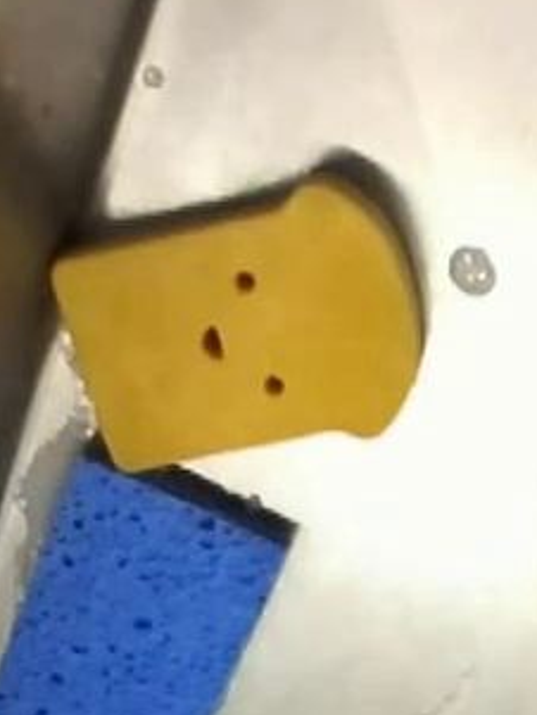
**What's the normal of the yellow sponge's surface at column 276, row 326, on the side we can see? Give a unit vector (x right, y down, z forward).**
[-0.17, 0.28, -0.94]

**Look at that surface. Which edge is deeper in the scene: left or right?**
left

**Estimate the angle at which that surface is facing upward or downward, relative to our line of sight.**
down by 16 deg

